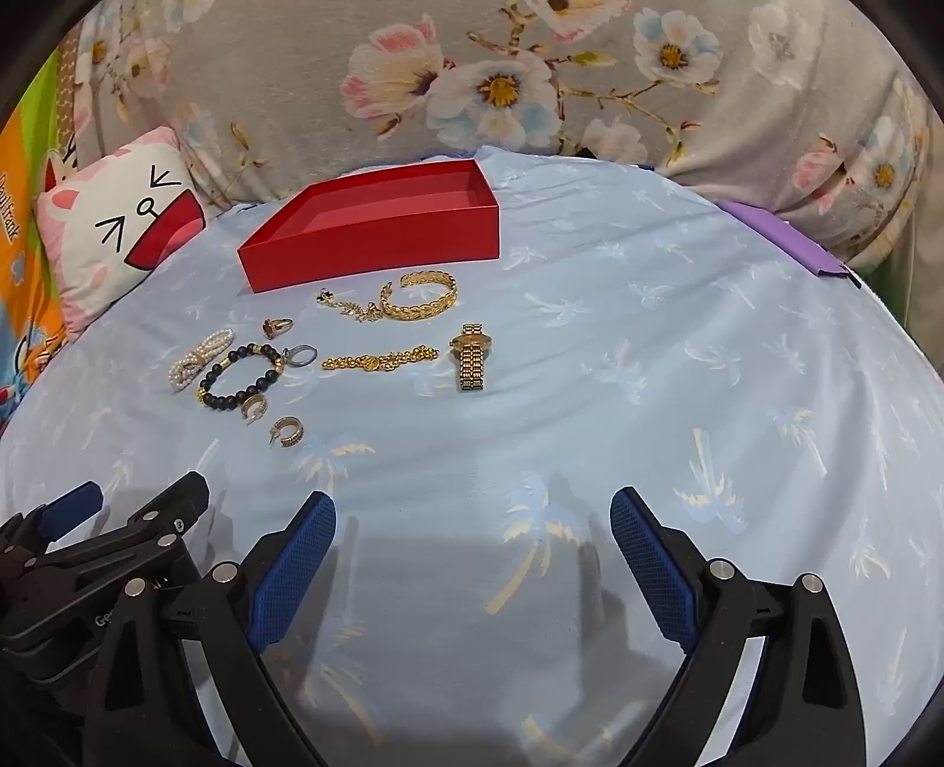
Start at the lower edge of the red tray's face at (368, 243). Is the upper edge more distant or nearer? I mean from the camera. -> nearer
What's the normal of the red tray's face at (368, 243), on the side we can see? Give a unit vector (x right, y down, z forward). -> [0.08, 0.71, -0.70]
